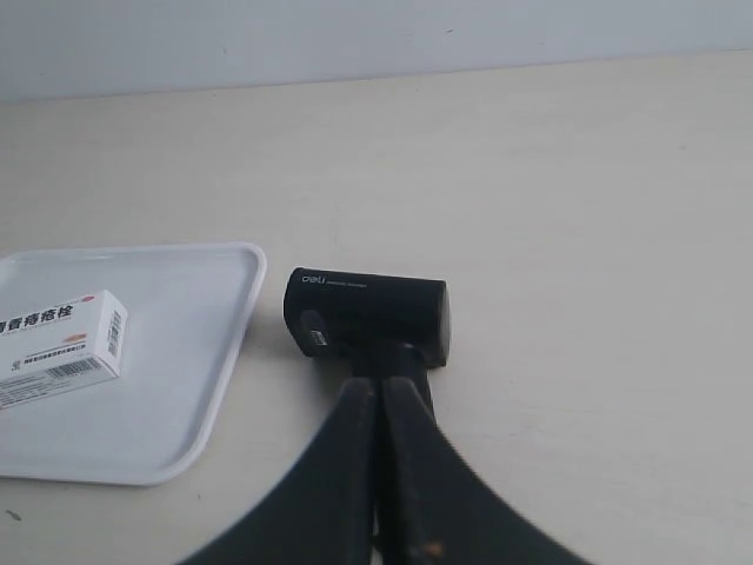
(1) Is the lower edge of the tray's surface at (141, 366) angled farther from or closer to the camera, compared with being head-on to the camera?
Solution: closer
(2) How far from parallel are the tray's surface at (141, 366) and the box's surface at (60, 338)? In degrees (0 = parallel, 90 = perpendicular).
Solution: 1 degree
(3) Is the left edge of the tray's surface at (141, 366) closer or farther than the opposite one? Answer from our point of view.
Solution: farther
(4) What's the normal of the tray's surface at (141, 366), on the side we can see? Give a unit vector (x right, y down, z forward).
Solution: x=-0.18, y=-0.64, z=-0.75
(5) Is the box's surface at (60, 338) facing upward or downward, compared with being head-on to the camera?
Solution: up
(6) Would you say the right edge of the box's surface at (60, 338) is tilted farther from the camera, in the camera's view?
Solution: nope
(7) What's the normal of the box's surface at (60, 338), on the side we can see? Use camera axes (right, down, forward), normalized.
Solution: x=-0.18, y=-0.62, z=-0.76
